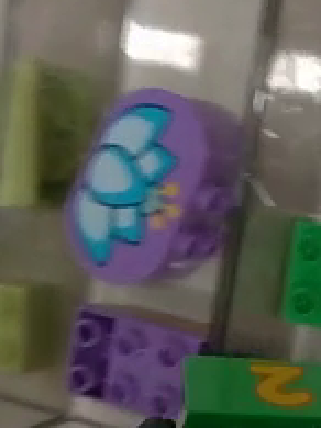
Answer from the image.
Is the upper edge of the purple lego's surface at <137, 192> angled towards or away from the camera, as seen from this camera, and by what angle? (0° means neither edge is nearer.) 0 degrees
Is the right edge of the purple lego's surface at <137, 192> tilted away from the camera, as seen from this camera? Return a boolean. False
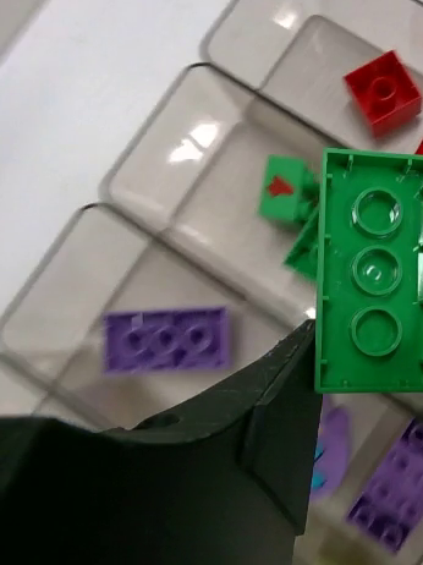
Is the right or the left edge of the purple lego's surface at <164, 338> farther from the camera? Left
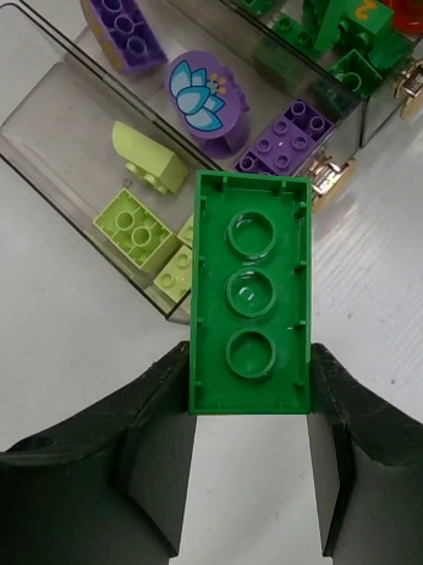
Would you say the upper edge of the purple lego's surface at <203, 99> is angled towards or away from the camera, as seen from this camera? Away
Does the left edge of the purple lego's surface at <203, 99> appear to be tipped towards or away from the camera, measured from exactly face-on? Away
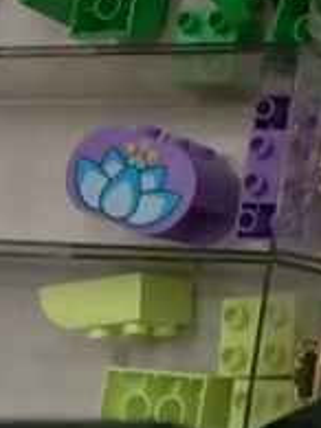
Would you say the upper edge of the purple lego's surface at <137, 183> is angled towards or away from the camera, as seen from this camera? Away
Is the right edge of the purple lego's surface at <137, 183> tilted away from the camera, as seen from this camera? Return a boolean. False
